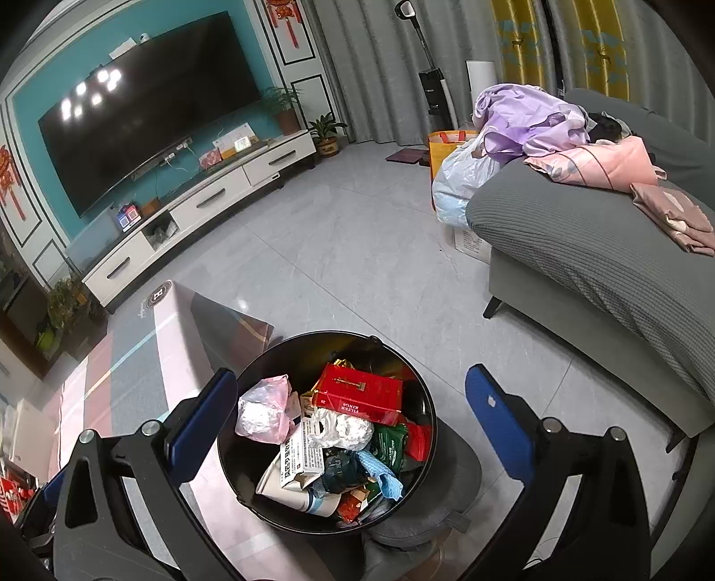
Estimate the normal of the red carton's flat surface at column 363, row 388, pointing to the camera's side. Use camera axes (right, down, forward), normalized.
[0.17, -0.93, -0.32]
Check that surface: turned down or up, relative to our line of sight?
up
